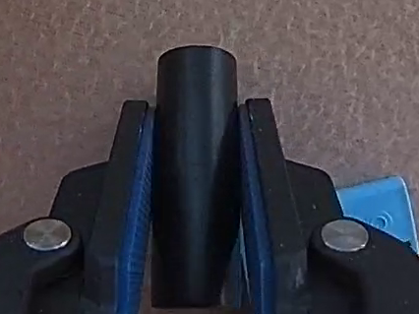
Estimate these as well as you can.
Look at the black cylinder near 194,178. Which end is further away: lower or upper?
The upper end.
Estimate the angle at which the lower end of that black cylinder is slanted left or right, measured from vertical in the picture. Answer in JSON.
{"direction": "left", "degrees": 2}
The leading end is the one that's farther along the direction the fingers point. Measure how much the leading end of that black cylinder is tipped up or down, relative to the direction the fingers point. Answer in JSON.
{"direction": "up", "degrees": 41}
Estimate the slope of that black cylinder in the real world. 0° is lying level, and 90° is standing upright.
12°.
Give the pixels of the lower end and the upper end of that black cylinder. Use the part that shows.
189,309 and 199,46
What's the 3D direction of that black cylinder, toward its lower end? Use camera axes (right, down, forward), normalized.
(-0.02, 0.96, -0.28)
